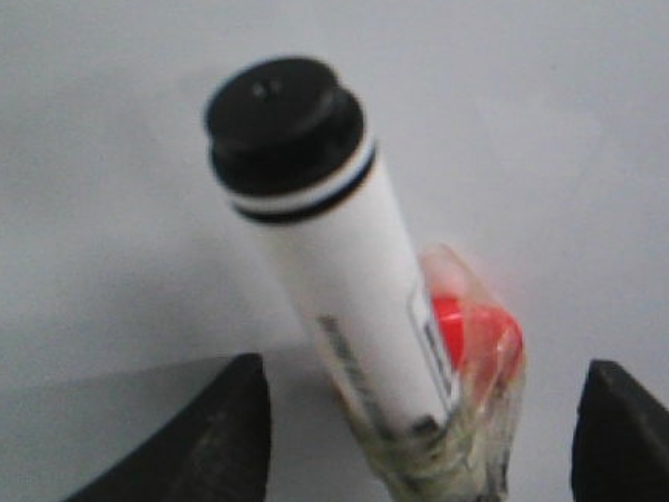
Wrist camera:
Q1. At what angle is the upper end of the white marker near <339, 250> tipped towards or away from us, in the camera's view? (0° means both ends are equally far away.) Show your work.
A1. Ends: upper <256, 65>; lower <423, 437>
Axis, lower to upper (right, down, forward): x=-0.30, y=-0.66, z=-0.69
Result: 47 degrees towards

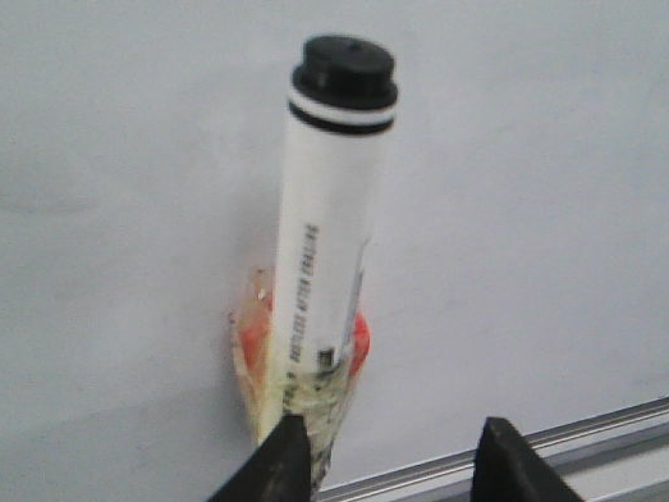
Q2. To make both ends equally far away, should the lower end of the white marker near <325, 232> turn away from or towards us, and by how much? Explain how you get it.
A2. Ends: lower <300, 419>; upper <350, 37>
Axis, upper to lower (right, down, forward): x=-0.12, y=0.83, z=0.55
Result: turn it 35 degrees towards us

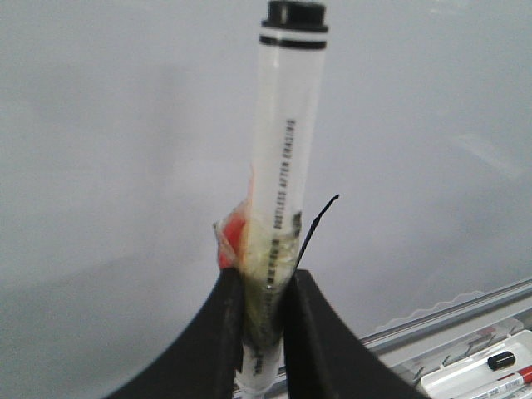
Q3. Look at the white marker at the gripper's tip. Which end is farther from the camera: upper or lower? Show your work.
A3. Ends: lower <253, 397>; upper <298, 1>
Axis, upper to lower (right, down, forward): x=-0.10, y=0.92, z=0.39
Result: lower

